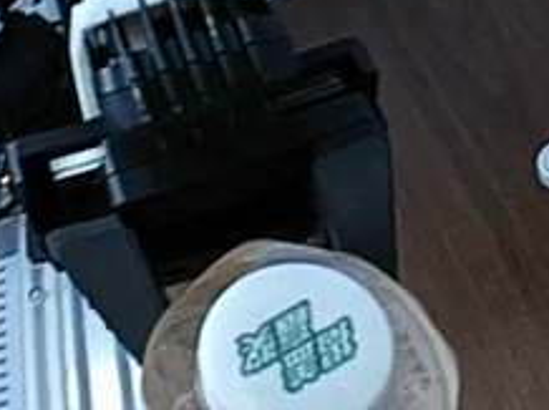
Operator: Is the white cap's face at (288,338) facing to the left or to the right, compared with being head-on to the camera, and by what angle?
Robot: 0 degrees
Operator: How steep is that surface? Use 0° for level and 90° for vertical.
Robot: 28 degrees
